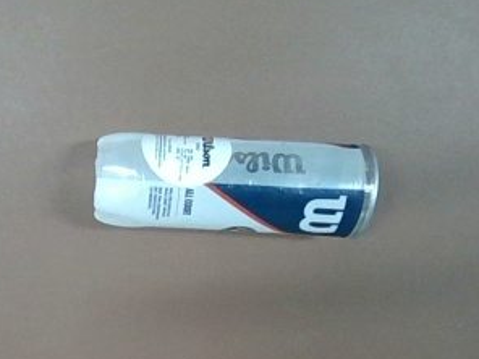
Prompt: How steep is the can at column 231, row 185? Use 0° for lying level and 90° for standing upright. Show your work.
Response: Ends: right column 378, row 189; left column 95, row 182
Axis, left to right (right, down, forward): (0.98, 0.04, 0.20)
Up: (0.19, 0.07, -0.98)
Result: 0°.

